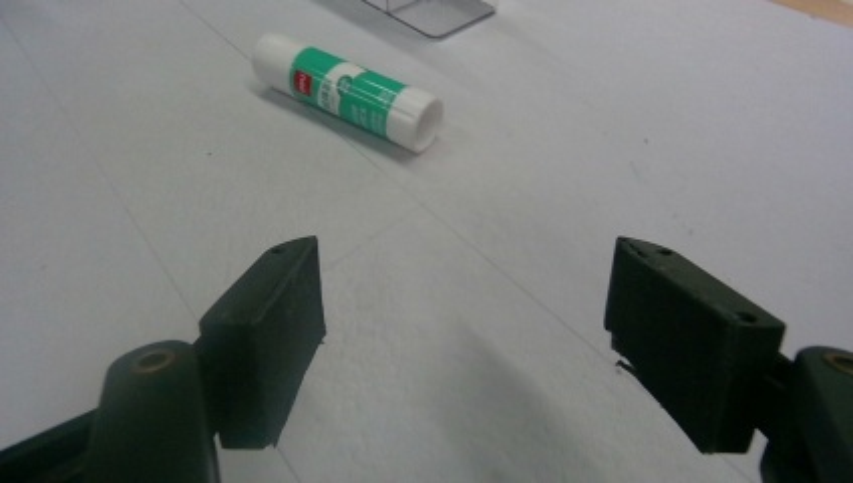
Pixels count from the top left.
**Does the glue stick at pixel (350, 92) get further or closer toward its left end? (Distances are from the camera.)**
further

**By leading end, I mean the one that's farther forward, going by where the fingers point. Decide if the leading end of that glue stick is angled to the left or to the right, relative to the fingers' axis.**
to the left

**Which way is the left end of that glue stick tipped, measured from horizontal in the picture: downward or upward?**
upward

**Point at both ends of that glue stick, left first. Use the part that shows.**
(254, 50) and (436, 129)

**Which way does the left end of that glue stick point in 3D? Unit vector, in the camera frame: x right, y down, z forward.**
[-0.84, -0.45, 0.30]

